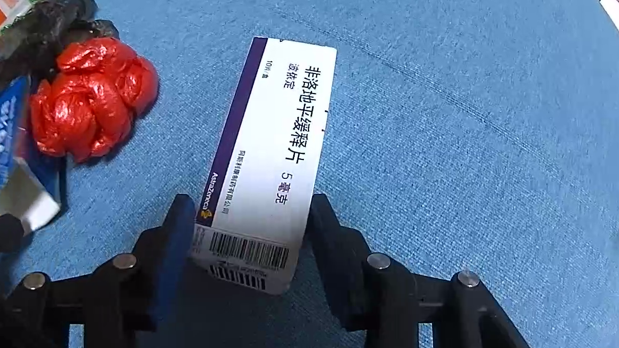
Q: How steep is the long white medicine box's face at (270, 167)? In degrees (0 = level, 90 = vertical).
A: 6 degrees.
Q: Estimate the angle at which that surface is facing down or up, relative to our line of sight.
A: 20 degrees up.
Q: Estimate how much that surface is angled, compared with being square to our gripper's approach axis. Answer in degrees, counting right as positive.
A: -12
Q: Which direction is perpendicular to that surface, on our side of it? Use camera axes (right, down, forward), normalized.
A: x=0.03, y=-0.32, z=-0.95
